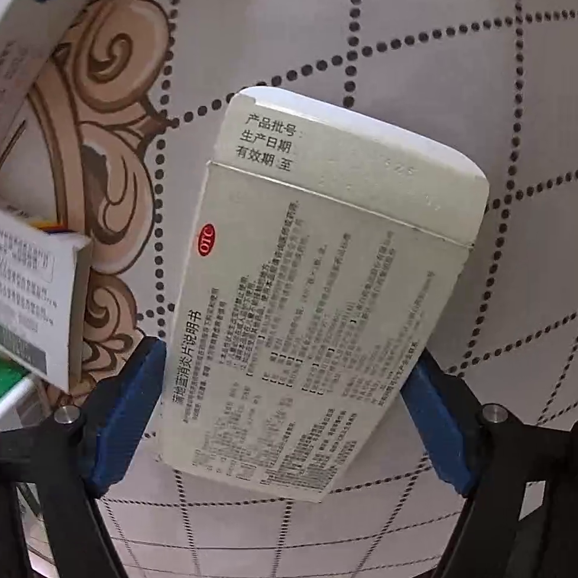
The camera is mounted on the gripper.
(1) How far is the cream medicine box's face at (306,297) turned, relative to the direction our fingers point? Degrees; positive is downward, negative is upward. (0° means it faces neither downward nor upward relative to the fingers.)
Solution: 2
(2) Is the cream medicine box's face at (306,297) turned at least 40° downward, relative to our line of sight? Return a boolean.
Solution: False
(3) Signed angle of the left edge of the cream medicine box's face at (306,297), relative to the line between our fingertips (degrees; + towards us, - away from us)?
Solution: -5
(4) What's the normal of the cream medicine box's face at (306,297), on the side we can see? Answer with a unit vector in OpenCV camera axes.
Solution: x=-0.05, y=0.41, z=-0.91
